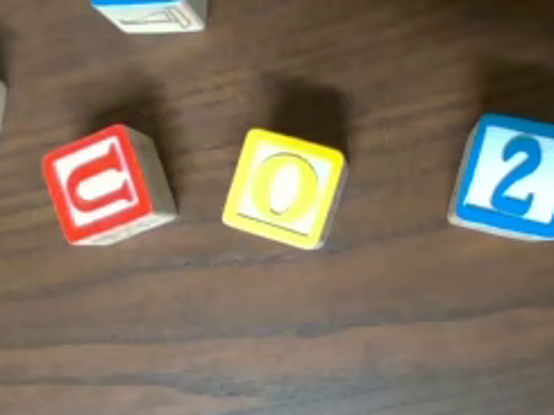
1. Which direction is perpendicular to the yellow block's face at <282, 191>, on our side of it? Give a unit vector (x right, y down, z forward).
(-0.16, -0.04, -0.99)
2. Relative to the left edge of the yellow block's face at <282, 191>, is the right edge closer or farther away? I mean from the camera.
Closer
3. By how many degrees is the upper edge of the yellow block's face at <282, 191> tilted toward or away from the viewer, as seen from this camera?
Away by 3 degrees
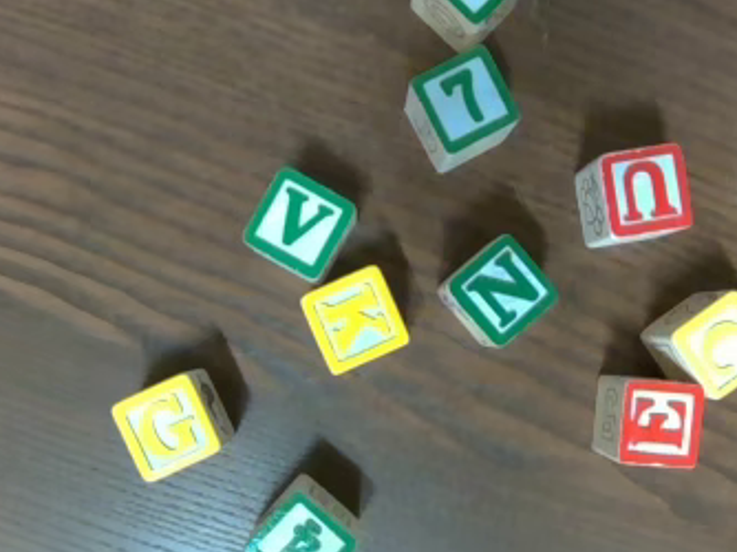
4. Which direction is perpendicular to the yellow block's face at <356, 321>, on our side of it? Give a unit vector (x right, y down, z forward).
(0.02, -0.06, -1.00)
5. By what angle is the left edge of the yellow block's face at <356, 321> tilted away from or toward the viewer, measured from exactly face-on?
0 degrees
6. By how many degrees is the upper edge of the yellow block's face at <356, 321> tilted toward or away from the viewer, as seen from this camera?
0 degrees
